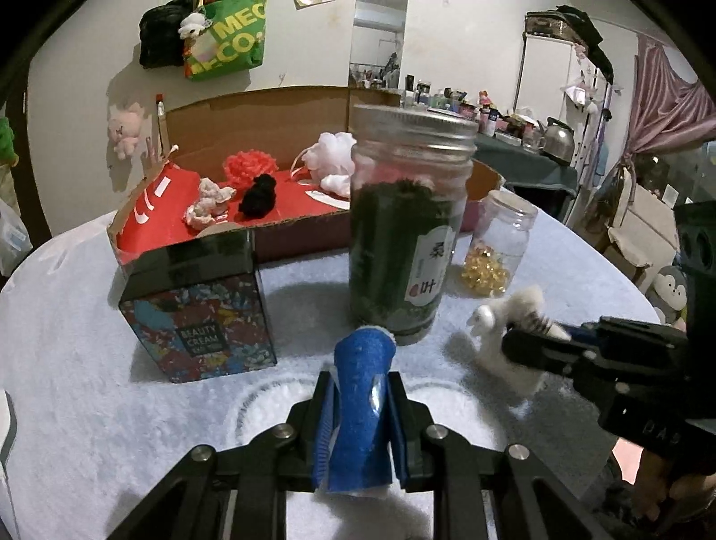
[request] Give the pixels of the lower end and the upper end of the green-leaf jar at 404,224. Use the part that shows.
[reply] 387,341 and 417,107
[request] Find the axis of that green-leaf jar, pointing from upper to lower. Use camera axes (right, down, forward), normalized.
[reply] [-0.03, 0.83, 0.56]
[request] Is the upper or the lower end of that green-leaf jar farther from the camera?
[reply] Lower.
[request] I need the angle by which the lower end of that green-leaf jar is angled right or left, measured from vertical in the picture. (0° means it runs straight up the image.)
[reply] 7° left.
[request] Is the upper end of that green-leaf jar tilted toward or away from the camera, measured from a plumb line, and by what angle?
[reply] 3° away.
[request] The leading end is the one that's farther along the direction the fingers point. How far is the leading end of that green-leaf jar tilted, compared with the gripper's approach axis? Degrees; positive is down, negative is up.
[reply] 63
